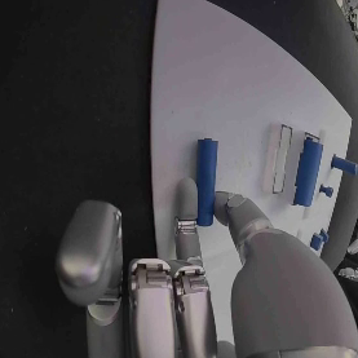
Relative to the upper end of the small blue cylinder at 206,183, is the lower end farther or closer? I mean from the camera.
farther

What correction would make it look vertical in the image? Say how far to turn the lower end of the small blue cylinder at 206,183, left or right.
turn it right by 2 degrees

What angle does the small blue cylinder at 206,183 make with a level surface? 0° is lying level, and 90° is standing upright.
0 degrees

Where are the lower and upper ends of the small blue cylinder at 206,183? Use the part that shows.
204,226 and 207,138

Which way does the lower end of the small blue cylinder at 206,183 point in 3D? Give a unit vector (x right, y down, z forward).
x=0.02, y=0.98, z=0.21

